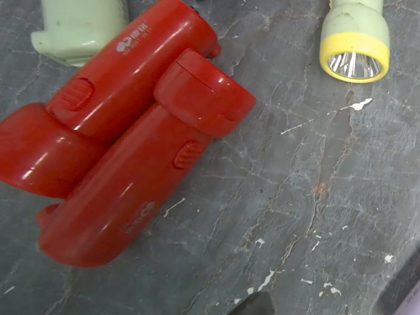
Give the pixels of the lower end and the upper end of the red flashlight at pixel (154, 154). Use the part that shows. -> (61, 262) and (224, 73)
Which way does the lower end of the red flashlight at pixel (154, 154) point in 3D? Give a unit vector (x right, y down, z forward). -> [-0.57, 0.78, 0.27]
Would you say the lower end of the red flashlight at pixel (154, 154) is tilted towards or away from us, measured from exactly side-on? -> Away from us.
